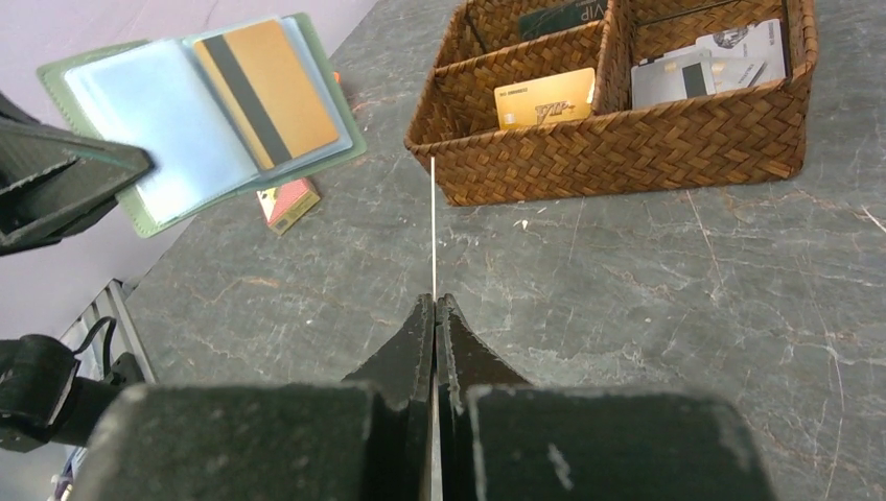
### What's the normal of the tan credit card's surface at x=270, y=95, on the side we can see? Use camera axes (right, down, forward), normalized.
[0.49, -0.05, -0.87]

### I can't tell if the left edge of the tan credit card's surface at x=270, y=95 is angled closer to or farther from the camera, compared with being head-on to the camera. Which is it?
closer to the camera

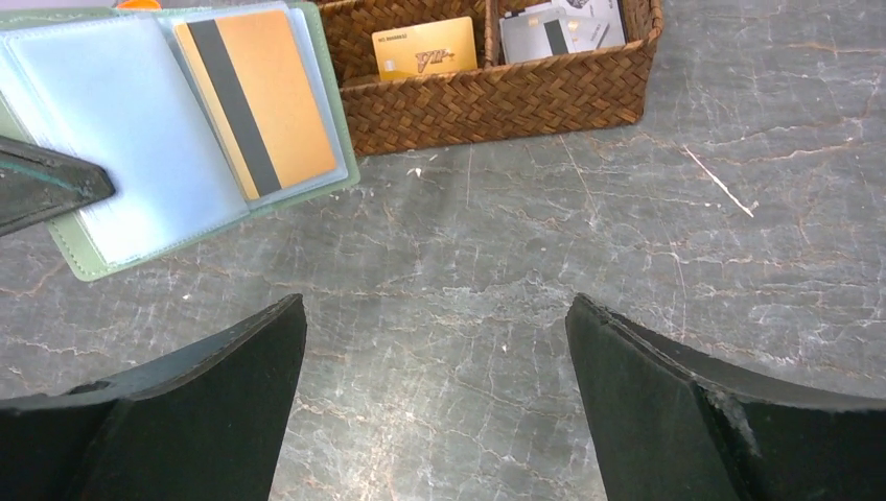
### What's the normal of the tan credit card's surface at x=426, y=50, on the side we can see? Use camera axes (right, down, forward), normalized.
[-0.14, 0.50, -0.85]

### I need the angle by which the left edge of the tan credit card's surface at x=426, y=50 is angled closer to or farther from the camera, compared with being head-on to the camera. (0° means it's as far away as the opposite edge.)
farther from the camera by 10°

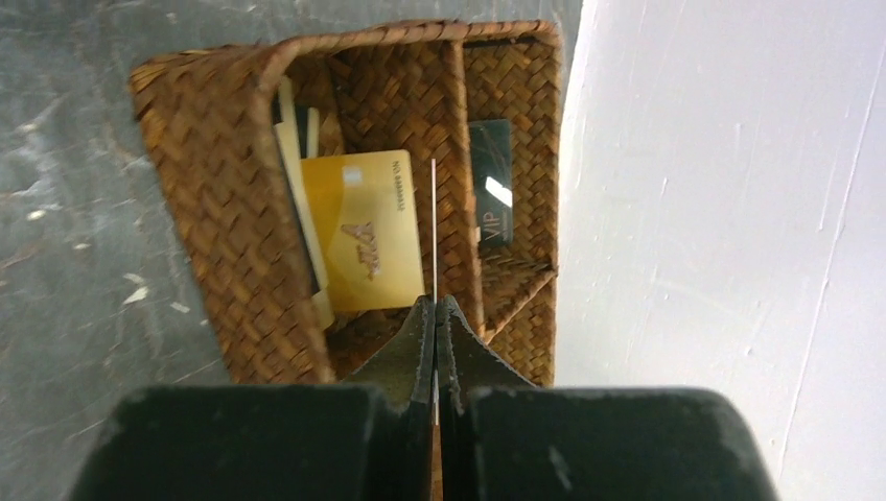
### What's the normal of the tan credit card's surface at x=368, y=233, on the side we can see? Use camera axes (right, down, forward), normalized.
[0.04, 0.43, -0.90]

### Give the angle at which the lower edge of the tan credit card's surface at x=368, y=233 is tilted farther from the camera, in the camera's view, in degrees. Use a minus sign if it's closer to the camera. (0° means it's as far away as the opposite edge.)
23

